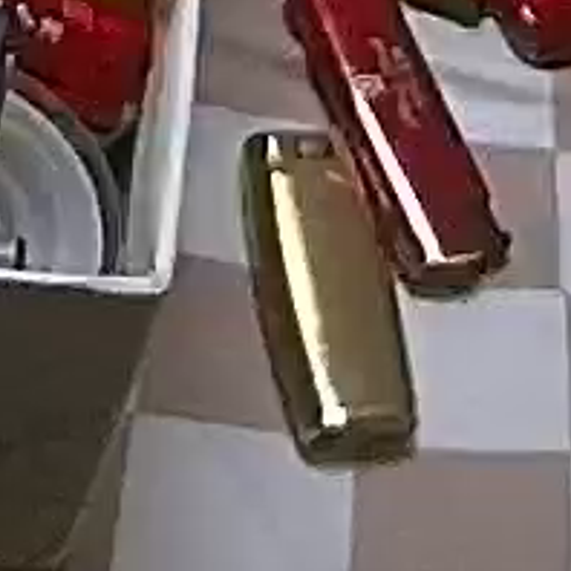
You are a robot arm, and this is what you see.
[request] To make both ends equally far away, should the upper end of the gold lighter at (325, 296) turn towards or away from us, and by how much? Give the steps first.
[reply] Ends: upper (286, 127); lower (364, 463)
Axis, lower to upper (right, down, forward): x=-0.18, y=-0.86, z=0.48
Result: Turn it 28 deg towards us
